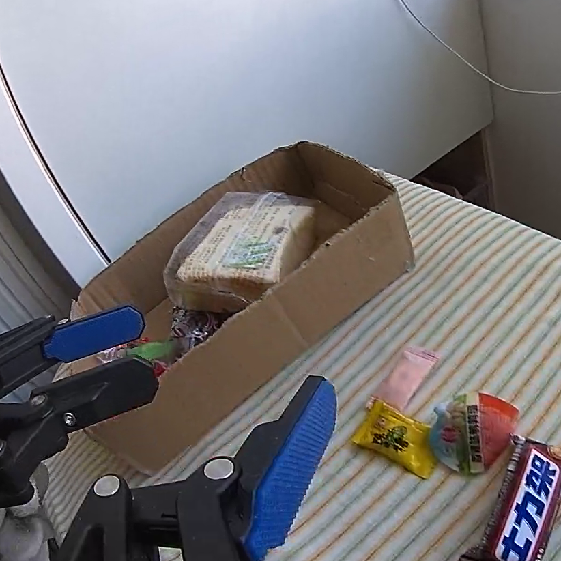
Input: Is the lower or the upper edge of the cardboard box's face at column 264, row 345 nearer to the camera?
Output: upper
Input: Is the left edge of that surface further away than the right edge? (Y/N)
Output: N
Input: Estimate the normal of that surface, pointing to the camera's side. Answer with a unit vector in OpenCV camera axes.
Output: [0.46, 0.50, -0.74]
